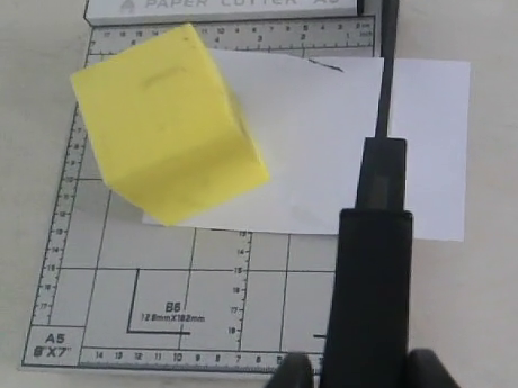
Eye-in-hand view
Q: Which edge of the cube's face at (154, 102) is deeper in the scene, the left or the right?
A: left
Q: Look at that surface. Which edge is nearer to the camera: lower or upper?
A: lower
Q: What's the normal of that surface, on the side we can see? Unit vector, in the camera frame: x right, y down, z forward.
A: [-0.28, -0.35, -0.89]
